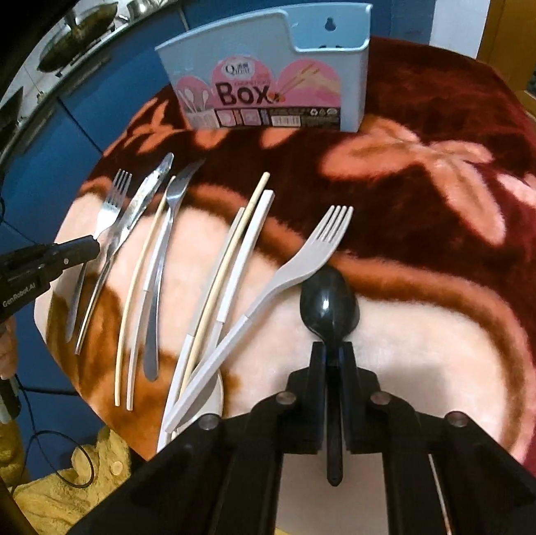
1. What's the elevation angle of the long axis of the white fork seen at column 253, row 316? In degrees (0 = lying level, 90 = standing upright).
1 degree
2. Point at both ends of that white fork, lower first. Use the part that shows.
column 161, row 427 and column 353, row 208
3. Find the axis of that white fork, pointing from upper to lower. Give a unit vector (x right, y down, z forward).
x=-0.68, y=0.72, z=-0.10
